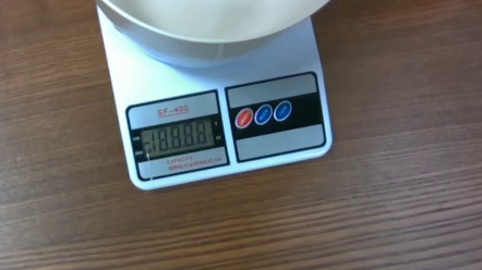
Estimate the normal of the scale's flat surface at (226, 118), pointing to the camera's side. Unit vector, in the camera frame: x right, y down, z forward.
x=0.26, y=-0.13, z=-0.96
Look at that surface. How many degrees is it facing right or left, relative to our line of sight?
right by 13 degrees
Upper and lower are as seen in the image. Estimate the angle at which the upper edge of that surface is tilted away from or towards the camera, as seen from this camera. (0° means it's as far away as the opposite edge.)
away by 10 degrees
